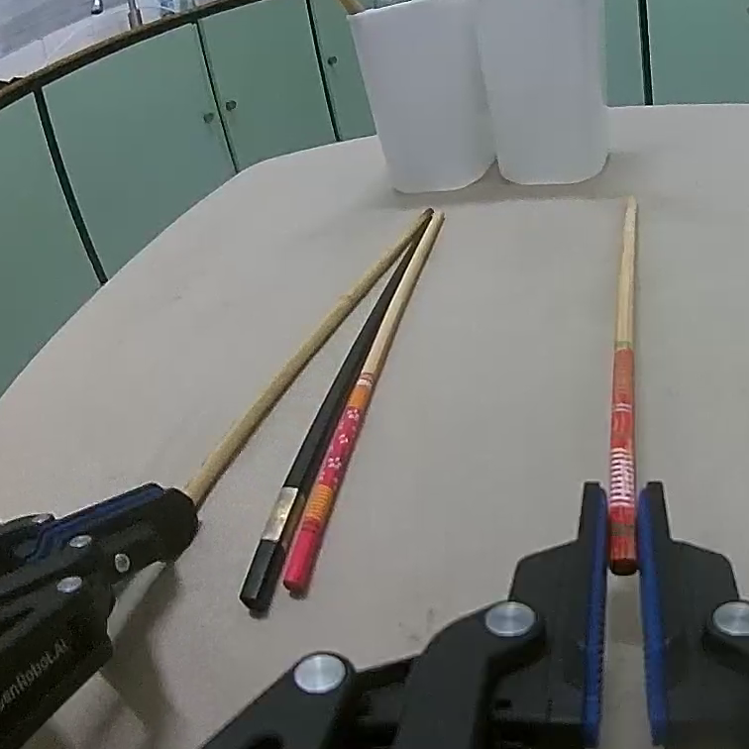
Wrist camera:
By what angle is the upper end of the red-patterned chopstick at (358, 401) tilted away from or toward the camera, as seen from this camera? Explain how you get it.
Ends: upper (441, 213); lower (292, 594)
Axis, lower to upper (right, down, forward): [0.26, -0.62, 0.74]
Result: 52° away from the camera
